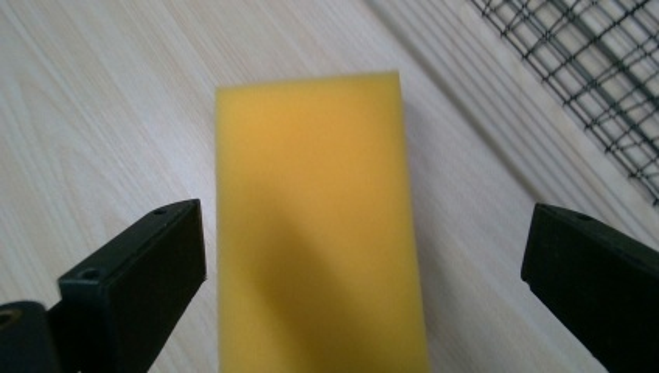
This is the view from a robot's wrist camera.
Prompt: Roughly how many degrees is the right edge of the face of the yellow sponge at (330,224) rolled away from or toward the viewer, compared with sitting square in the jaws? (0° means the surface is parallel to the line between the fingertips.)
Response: Toward by 4 deg

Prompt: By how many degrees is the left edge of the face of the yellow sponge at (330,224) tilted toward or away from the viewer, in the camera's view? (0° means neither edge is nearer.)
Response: Away by 3 deg

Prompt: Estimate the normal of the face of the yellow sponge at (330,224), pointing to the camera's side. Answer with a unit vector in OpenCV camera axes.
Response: x=-0.06, y=-0.12, z=-0.99

